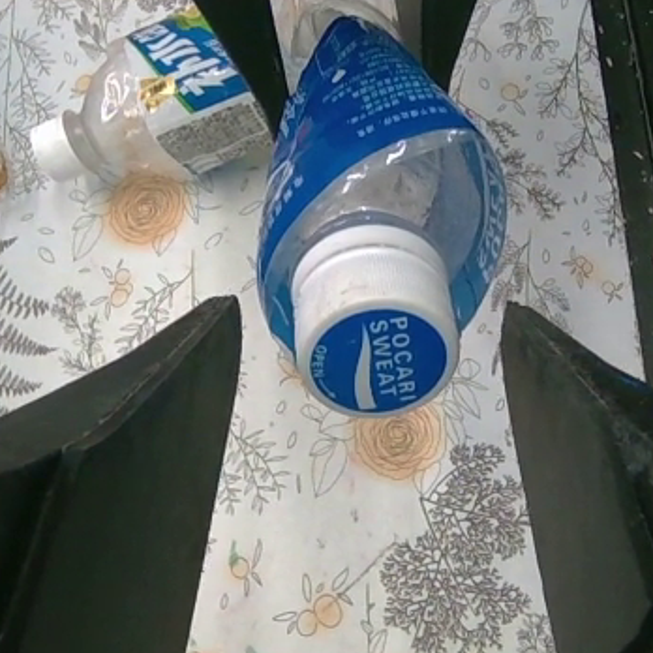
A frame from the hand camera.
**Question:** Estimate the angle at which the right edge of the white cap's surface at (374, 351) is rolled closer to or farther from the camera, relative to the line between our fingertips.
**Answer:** 6° farther.

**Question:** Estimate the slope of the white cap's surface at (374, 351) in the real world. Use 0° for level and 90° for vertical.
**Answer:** 50°.

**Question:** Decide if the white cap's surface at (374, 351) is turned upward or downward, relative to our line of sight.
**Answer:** Down.

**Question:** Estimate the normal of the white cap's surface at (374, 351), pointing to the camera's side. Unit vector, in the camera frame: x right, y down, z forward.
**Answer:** x=0.04, y=0.59, z=-0.81

